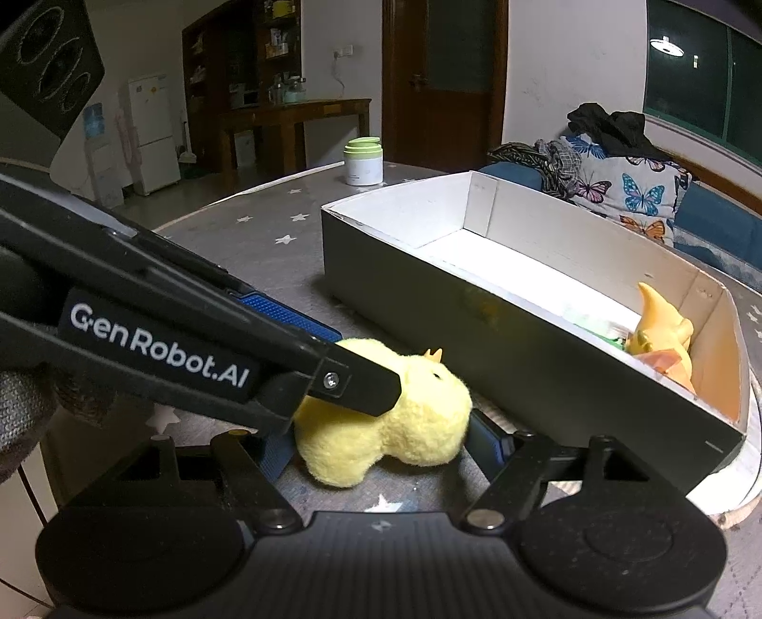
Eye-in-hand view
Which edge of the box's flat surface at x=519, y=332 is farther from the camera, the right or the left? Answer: The left edge.
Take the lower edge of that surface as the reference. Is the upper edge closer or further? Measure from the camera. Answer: Closer.
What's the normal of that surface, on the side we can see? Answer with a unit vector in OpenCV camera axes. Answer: x=-0.72, y=0.43, z=-0.55
